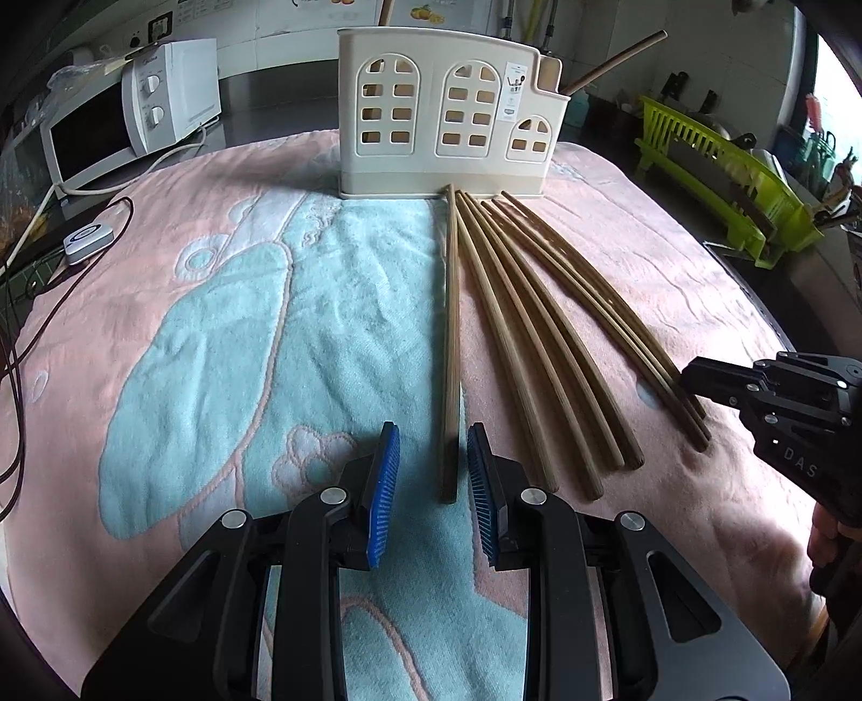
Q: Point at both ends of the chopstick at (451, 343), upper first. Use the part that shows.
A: (452, 184) and (448, 502)
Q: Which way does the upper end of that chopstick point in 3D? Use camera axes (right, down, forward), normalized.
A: (0.05, -0.80, 0.59)
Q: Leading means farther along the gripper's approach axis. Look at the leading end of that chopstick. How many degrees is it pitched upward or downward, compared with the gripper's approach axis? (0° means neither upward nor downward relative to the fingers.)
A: Upward by 38 degrees
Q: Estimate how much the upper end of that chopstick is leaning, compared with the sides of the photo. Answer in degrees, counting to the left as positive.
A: -1
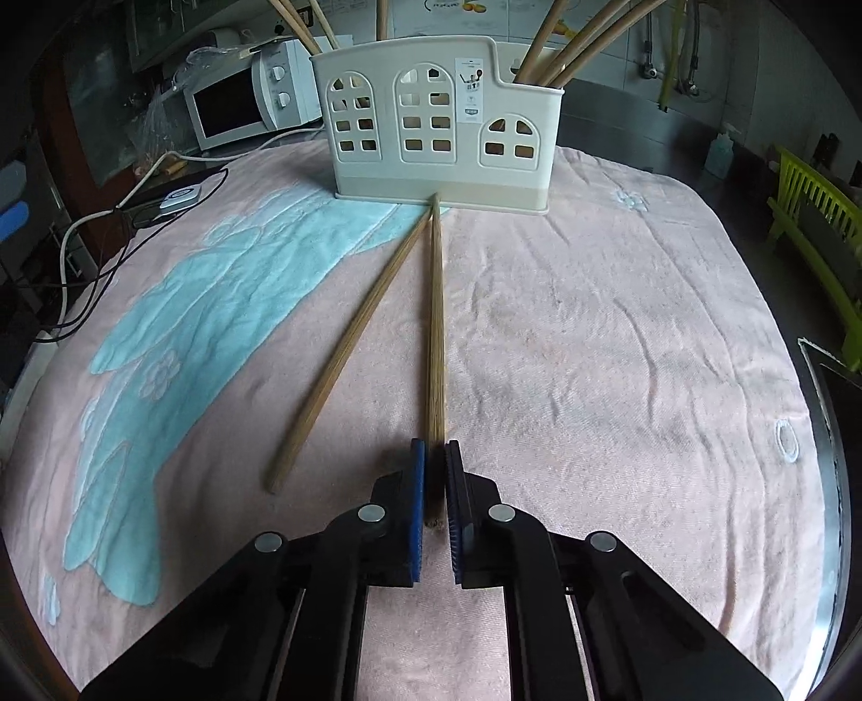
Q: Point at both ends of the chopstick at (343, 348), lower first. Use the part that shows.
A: (270, 492) and (429, 210)
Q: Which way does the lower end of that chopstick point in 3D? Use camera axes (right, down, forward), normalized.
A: (-0.30, 0.76, -0.57)
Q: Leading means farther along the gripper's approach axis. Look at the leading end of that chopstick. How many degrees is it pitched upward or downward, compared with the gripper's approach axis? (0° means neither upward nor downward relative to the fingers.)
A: Upward by 41 degrees
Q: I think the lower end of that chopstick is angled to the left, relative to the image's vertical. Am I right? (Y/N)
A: Y
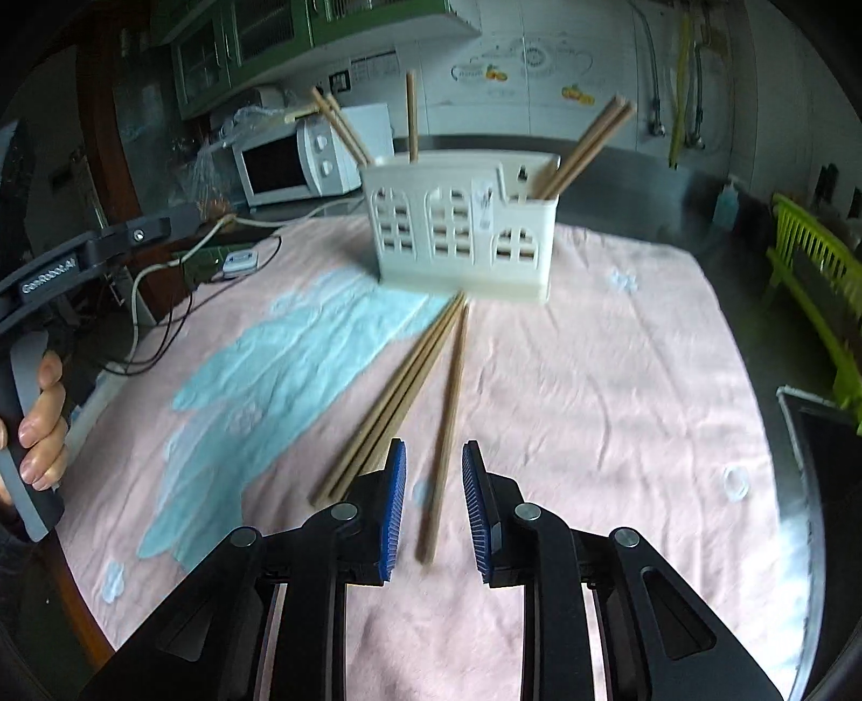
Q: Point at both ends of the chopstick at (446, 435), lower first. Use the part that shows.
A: (424, 564) and (465, 305)
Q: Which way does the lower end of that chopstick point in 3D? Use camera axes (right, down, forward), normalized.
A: (-0.16, 0.68, -0.72)
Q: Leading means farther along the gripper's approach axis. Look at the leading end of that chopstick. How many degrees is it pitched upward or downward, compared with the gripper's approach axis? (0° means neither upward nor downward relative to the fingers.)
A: Upward by 32 degrees
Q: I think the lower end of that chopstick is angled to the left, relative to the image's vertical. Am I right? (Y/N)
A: Y
